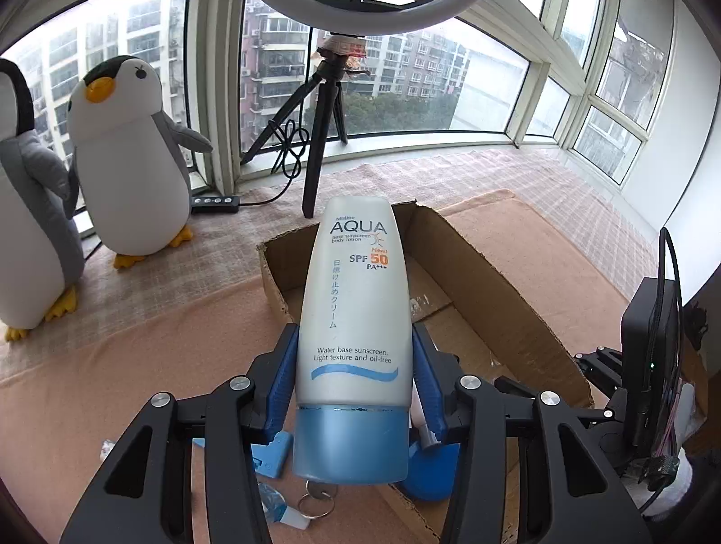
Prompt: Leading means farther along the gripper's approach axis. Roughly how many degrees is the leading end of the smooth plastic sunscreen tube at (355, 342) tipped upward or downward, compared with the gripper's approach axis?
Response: 45° upward

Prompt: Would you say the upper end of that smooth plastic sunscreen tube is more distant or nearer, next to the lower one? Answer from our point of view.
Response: more distant

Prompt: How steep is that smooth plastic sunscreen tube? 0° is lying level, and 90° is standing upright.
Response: 14°

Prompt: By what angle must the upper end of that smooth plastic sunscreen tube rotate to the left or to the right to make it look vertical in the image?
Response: turn it 3° to the left

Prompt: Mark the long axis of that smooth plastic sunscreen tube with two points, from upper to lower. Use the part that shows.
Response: (361, 196) and (348, 485)

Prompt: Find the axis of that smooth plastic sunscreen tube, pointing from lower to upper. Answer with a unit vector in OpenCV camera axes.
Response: x=0.03, y=-0.89, z=0.46

